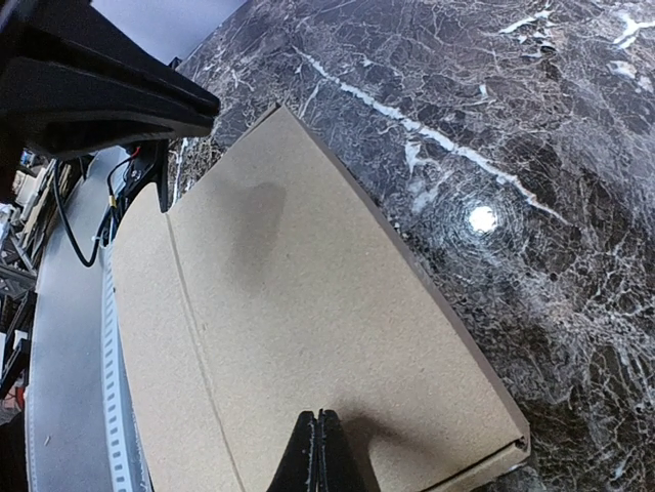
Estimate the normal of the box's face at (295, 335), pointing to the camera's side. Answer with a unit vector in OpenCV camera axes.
[-0.47, -0.35, -0.81]
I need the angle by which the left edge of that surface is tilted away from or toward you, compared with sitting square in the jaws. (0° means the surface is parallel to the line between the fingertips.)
29 degrees away
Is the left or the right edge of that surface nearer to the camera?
Right
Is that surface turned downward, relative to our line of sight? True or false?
False
